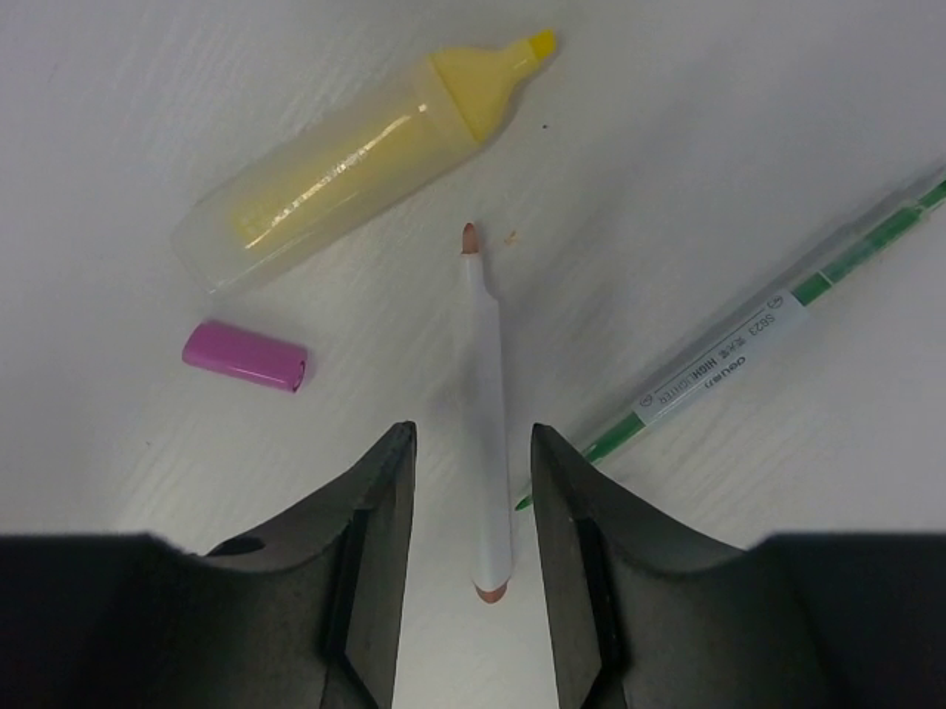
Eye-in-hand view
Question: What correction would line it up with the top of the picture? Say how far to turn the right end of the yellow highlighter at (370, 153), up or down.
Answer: Turn it 33 degrees down

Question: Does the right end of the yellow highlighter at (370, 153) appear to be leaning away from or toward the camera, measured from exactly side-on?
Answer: Toward

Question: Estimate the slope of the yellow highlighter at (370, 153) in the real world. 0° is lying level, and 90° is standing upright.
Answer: 0 degrees

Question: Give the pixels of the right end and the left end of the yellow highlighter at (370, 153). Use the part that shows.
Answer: (554, 36) and (190, 270)

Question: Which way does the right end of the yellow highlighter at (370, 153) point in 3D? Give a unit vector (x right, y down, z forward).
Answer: [0.86, -0.45, -0.23]

